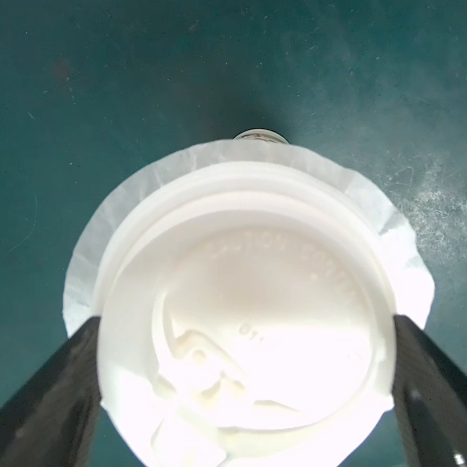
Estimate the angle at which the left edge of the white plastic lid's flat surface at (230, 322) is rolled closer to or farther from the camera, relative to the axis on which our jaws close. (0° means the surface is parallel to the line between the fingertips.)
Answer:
farther by 3°
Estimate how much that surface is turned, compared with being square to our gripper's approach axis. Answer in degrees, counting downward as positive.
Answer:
-28
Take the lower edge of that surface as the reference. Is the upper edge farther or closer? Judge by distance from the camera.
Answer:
closer
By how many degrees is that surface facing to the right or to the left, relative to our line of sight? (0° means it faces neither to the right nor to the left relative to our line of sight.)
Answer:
left by 6°
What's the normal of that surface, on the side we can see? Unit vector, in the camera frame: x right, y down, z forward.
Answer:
(-0.10, 0.21, -0.97)
